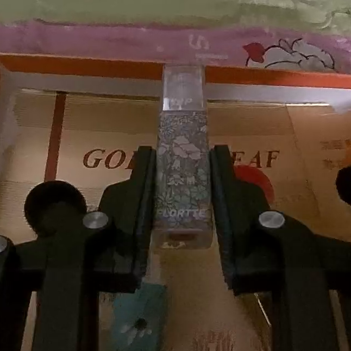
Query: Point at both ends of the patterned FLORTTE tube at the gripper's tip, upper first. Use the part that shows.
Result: x=185, y=63 and x=183, y=249
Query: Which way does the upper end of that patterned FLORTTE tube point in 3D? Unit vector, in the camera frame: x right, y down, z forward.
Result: [0.03, -0.89, 0.46]
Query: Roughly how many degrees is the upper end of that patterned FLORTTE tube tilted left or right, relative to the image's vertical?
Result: 1 degree right
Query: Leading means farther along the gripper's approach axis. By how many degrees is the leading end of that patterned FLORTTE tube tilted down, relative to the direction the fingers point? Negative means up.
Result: -30
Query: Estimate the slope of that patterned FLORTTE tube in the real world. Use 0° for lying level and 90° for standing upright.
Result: 3 degrees
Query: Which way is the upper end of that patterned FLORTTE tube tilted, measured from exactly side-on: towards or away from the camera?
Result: Away from the camera
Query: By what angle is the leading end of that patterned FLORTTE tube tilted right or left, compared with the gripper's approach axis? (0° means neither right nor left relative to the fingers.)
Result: 1 degree right
